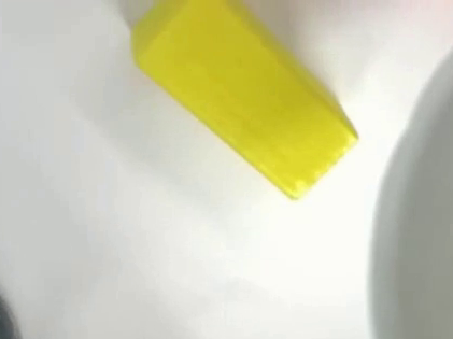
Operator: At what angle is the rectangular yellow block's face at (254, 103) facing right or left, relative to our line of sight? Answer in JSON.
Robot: {"direction": "right", "degrees": 8}
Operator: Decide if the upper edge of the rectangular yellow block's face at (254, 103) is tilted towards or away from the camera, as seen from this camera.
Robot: towards
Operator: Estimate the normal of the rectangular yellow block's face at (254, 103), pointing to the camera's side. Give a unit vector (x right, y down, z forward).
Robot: [0.11, 0.40, -0.91]
